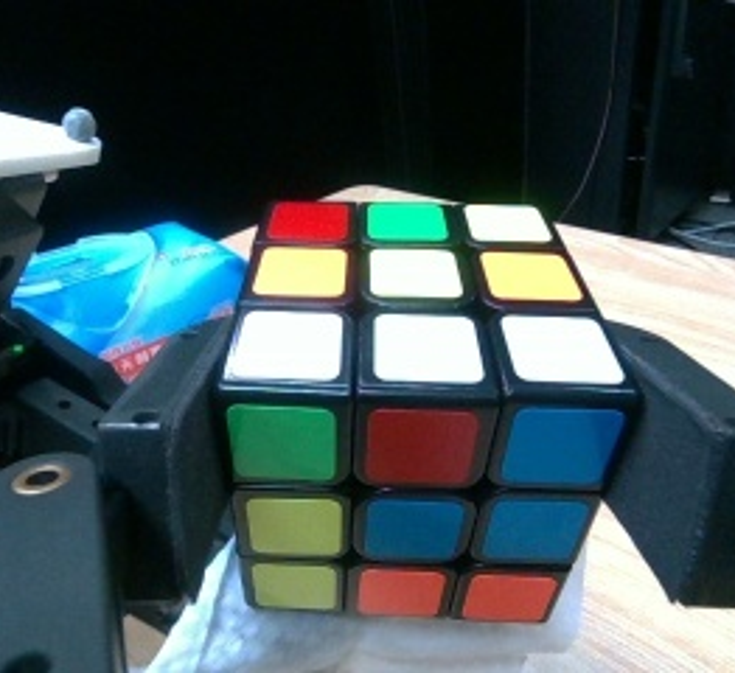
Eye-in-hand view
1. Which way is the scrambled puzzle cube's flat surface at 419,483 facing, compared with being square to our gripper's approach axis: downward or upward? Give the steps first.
Normal (right, down, forward): x=0.01, y=0.60, z=-0.80
Fingers: x=-0.03, y=-0.31, z=0.95
Result: down
